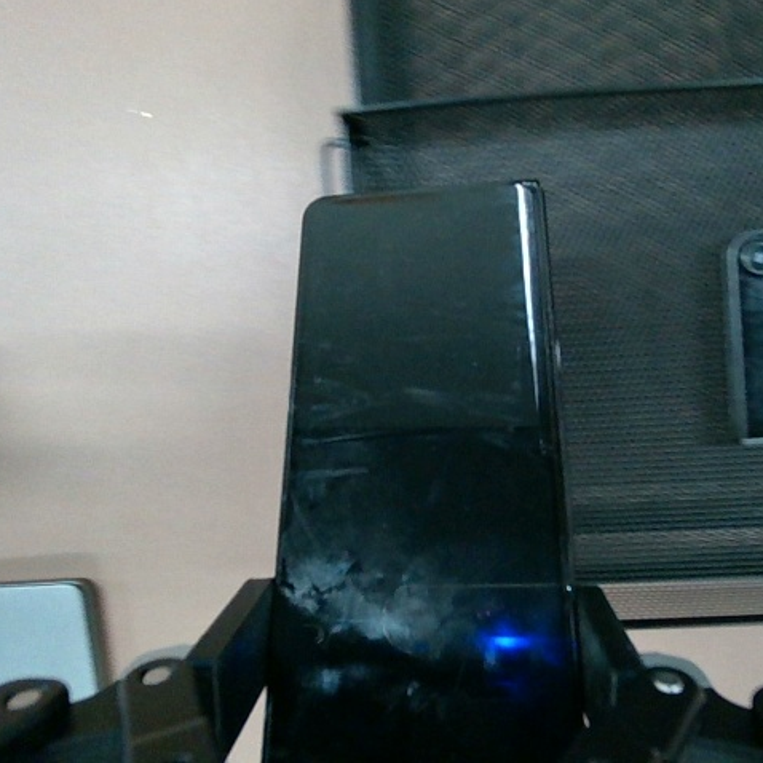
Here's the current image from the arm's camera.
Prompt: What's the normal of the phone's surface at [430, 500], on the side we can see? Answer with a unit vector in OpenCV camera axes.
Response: (-0.23, -0.32, -0.92)

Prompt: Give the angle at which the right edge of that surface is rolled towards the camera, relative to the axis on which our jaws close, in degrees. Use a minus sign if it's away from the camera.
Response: 6

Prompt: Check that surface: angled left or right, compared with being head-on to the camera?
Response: left

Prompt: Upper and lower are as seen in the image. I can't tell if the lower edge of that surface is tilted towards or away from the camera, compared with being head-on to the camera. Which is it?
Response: towards

